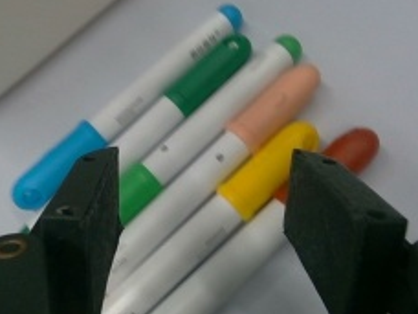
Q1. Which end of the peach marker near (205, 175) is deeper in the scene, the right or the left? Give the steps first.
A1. Ends: left (98, 281); right (313, 66)
Axis, right to left (right, down, forward): (-0.69, 0.69, -0.19)
Result: the right end

